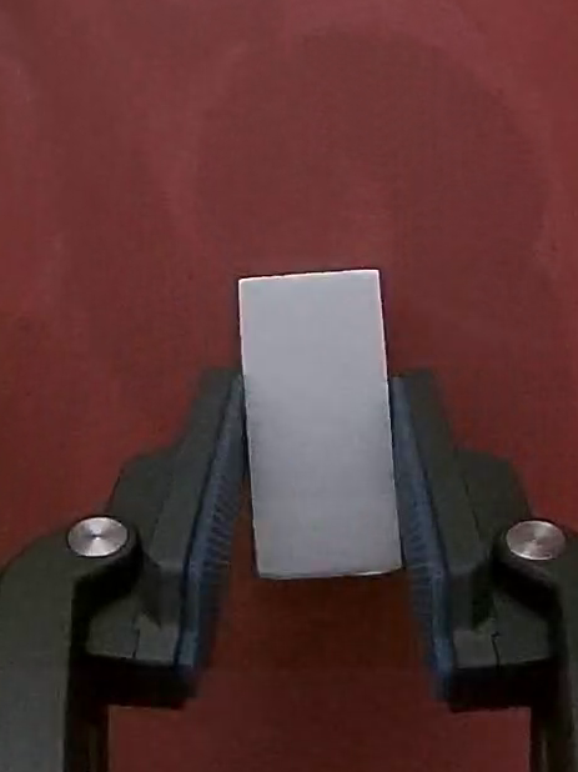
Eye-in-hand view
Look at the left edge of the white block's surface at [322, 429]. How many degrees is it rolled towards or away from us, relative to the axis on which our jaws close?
away by 1°
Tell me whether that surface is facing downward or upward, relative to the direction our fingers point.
up
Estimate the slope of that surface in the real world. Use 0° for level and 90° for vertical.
9°
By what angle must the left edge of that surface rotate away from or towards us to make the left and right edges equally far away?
0°
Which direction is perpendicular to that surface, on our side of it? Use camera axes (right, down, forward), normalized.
[-0.05, -0.01, -1.00]
